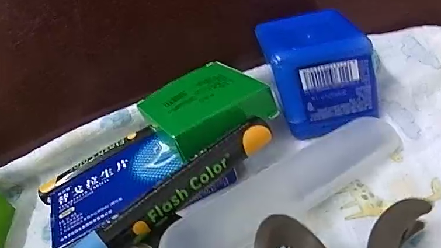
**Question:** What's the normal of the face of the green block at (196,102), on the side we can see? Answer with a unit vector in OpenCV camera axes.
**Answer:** x=-0.29, y=-0.79, z=-0.54

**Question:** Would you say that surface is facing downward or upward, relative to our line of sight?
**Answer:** up

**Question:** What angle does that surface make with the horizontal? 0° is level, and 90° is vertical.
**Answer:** 2 degrees

